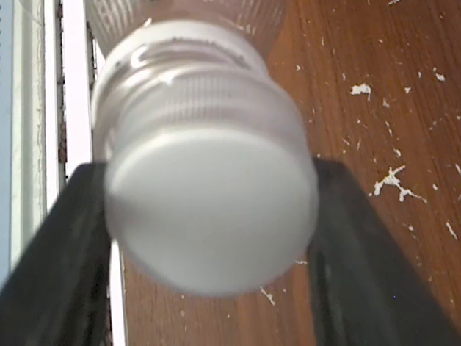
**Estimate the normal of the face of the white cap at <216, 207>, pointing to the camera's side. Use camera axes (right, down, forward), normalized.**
(0.05, 0.64, -0.76)

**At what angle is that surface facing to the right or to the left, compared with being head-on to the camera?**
2° right

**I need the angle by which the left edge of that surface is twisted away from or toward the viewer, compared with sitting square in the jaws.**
1° away

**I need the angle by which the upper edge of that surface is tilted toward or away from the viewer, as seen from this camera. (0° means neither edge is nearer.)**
43° toward

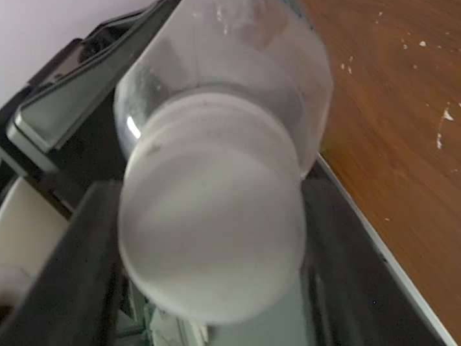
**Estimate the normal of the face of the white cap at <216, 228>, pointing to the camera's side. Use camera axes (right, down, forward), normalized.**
(0.03, 0.39, -0.92)

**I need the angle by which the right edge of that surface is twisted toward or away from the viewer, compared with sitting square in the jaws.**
2° toward

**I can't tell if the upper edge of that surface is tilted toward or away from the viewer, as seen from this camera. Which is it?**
toward

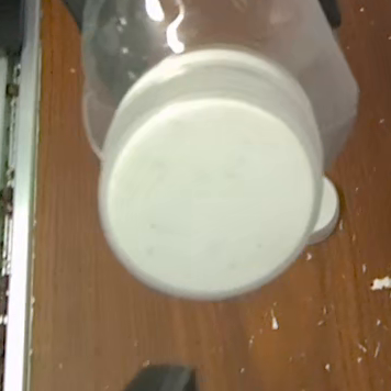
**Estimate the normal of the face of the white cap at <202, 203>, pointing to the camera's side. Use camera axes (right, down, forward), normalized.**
(-0.08, 0.46, -0.88)

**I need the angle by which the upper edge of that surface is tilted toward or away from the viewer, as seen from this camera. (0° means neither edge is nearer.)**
28° toward

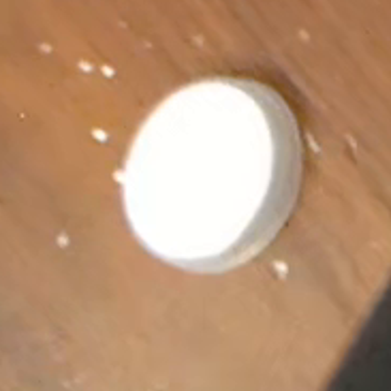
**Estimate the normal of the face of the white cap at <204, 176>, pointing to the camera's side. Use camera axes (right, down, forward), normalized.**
(-0.31, -0.11, -0.94)

